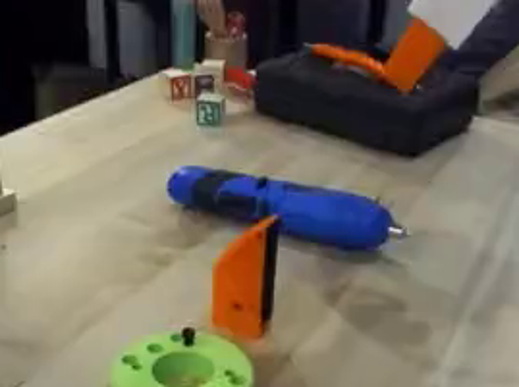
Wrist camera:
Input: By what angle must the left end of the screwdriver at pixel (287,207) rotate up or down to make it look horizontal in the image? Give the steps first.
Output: Ends: left (169,179); right (405,235)
Result: turn it 13° down
